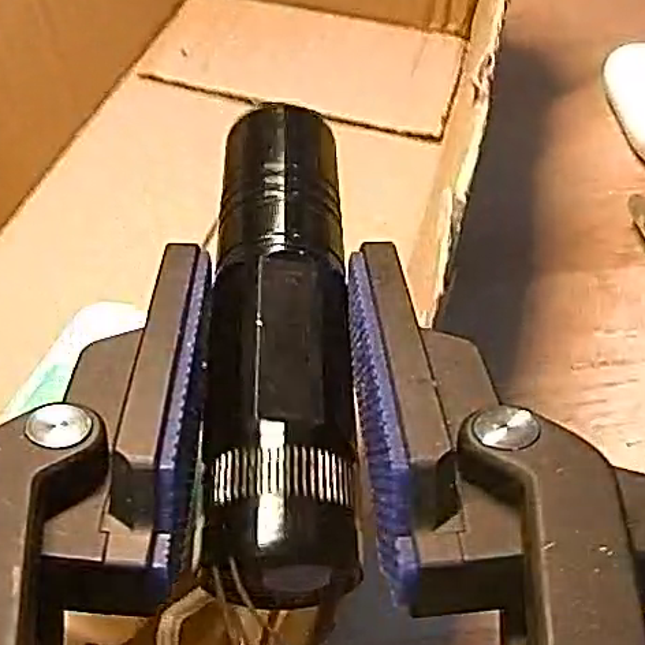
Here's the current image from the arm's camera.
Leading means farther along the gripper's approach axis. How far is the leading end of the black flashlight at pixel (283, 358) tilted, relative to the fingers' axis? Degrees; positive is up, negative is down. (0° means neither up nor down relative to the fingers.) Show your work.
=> Ends: upper (290, 105); lower (274, 608)
Axis, lower to upper (right, down, forward): x=-0.01, y=-0.80, z=0.60
Fingers: x=-0.05, y=-0.55, z=0.83
Result: 20
